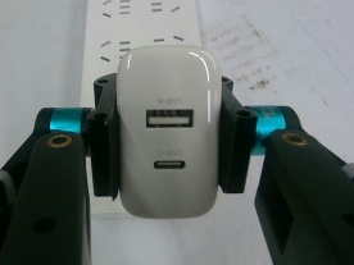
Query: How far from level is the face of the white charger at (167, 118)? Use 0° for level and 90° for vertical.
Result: 25°.
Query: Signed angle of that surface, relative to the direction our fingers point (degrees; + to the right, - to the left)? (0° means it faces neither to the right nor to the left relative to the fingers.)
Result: -2
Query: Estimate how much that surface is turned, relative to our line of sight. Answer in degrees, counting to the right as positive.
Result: 4
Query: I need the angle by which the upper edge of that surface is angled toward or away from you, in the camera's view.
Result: Toward me by 2°.
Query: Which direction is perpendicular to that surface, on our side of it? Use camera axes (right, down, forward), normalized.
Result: x=0.11, y=0.09, z=-0.99
